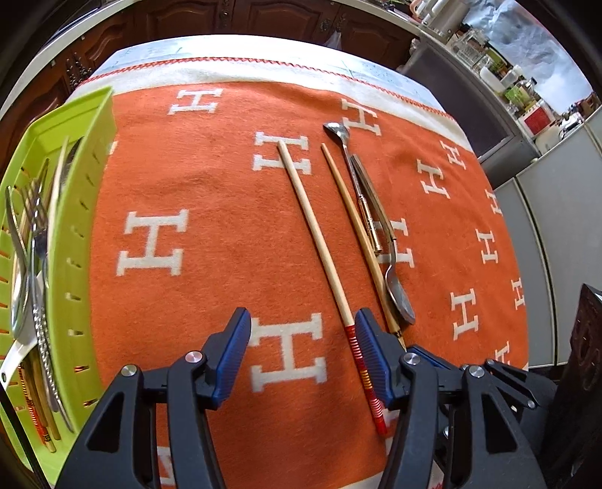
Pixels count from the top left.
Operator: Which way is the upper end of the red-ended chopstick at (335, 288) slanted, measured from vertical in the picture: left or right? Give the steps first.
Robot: Ends: upper (280, 140); lower (383, 437)
Result: left
